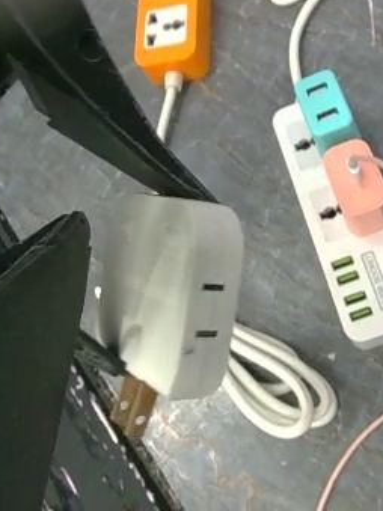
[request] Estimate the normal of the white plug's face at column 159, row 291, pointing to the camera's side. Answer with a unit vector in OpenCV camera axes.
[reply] x=-0.84, y=-0.06, z=-0.53
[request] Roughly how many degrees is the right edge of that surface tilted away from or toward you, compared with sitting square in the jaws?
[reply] 52° toward.
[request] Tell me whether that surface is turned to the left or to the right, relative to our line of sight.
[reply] Left.
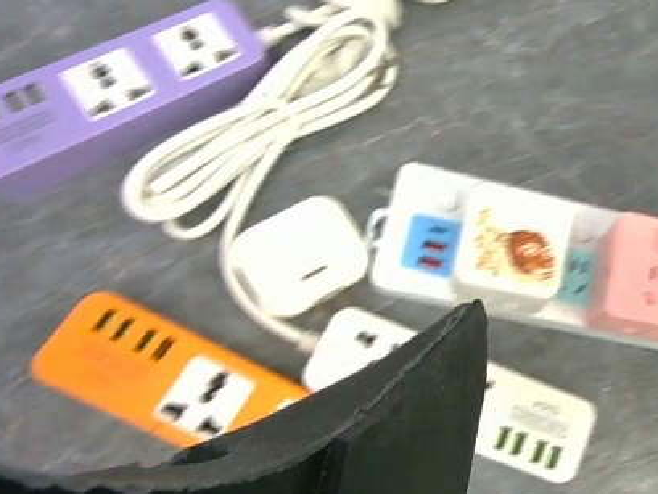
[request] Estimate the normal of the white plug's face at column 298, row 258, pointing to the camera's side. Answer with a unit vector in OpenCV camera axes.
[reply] x=-0.12, y=-0.25, z=-0.96
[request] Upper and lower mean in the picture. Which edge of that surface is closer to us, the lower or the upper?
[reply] Lower.
